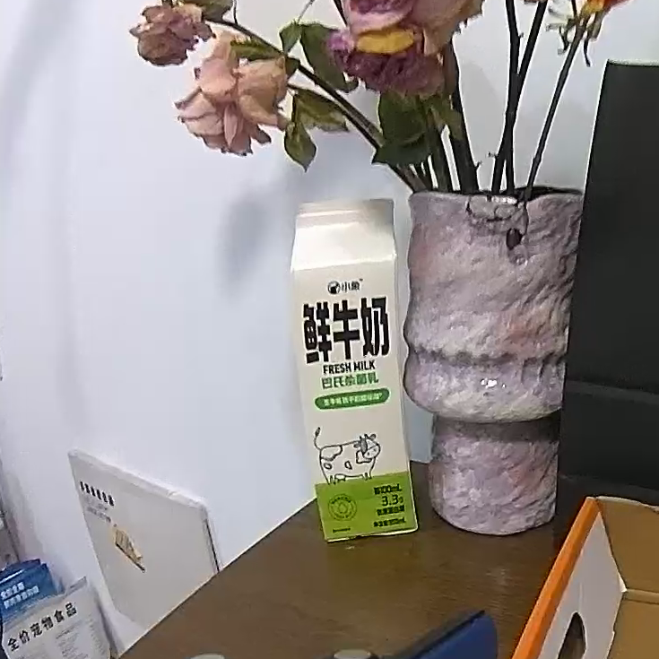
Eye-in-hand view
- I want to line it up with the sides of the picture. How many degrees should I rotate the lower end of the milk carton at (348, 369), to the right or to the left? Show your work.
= Ends: lower (368, 537); upper (343, 201)
Result: turn it 4° to the left
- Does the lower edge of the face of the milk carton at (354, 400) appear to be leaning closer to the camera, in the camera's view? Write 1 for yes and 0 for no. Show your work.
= Normal (right, down, forward): x=-0.07, y=0.22, z=-0.97
Result: 0
